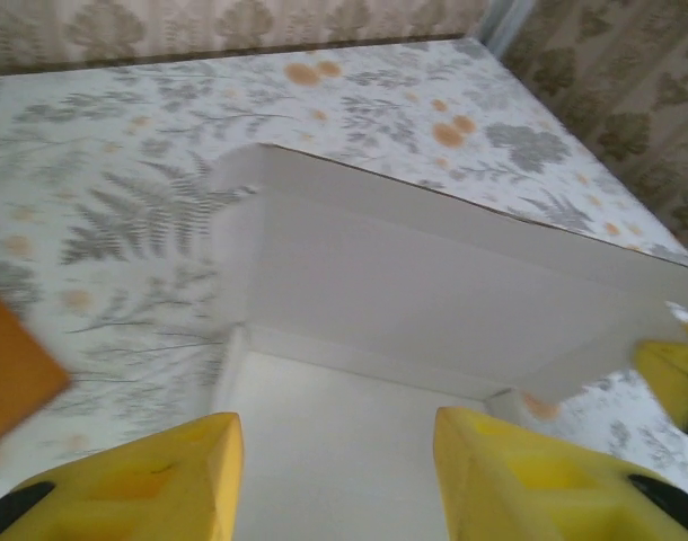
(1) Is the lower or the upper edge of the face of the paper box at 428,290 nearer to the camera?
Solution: upper
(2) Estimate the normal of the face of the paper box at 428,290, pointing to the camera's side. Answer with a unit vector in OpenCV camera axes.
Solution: x=-0.12, y=0.81, z=-0.57
